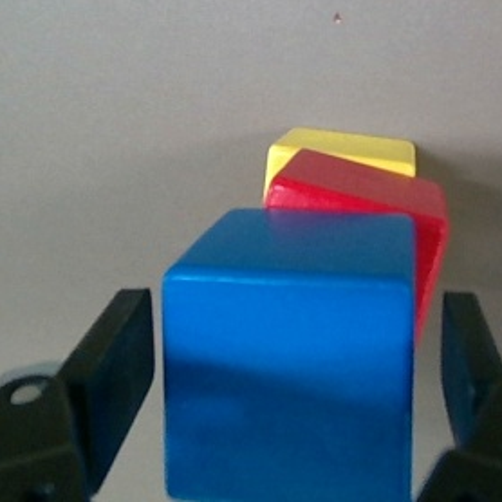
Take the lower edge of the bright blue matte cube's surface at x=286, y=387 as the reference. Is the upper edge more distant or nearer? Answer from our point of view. nearer
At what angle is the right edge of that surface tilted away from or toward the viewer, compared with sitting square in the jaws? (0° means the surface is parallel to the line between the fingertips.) toward by 3°
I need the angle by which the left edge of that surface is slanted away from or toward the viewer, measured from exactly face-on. away by 8°
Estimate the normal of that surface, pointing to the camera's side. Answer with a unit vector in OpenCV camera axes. [-0.18, 0.25, -0.95]
